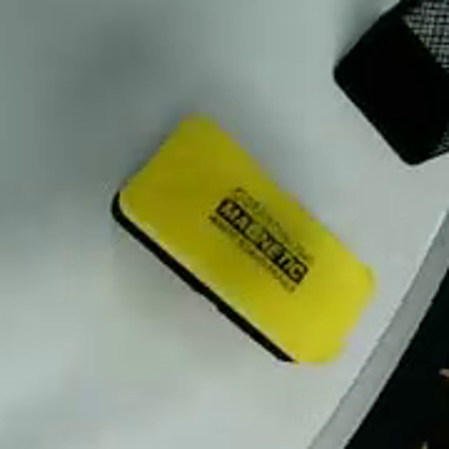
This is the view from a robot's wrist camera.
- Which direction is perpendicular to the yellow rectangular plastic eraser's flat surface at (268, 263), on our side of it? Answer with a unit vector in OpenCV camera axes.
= x=0.34, y=-0.13, z=-0.93
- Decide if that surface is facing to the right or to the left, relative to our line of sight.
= to the right
